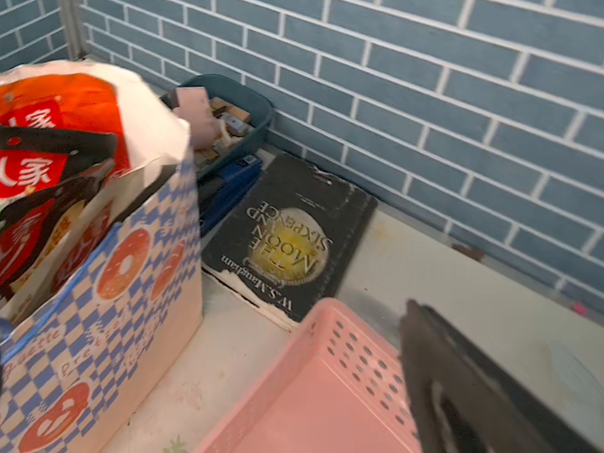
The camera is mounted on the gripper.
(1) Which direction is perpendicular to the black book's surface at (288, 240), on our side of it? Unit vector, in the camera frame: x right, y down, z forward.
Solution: x=0.16, y=-0.61, z=-0.78
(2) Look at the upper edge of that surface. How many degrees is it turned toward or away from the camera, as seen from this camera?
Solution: 36 degrees away
